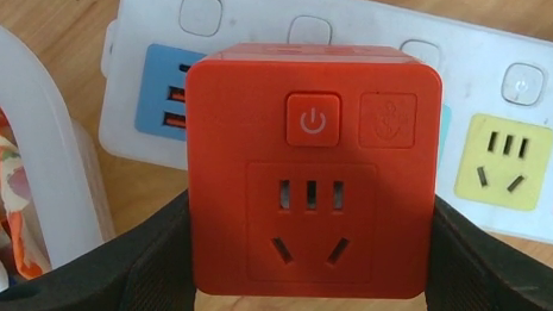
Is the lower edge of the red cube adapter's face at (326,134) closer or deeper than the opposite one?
deeper

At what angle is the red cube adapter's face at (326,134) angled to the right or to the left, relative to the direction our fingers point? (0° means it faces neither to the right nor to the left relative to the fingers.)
0°

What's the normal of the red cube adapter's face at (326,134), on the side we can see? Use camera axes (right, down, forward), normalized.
(-0.09, 0.25, -0.97)

